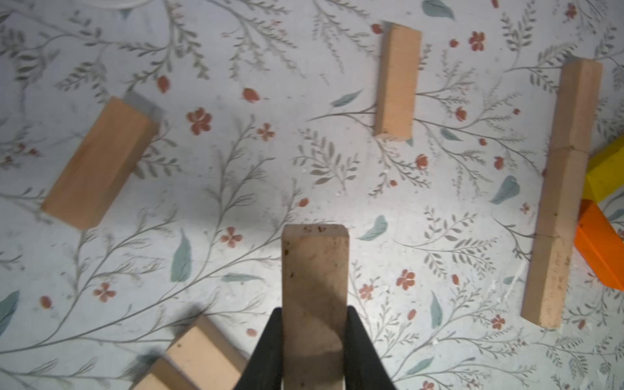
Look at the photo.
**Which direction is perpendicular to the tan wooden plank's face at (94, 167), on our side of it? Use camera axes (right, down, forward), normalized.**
(0.17, 0.04, -0.98)

